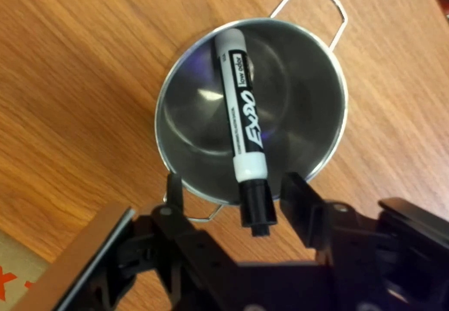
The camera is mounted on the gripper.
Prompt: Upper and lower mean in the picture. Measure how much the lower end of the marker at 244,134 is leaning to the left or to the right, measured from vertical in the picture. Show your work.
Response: Ends: lower 260,236; upper 228,29
Result: right by 9°

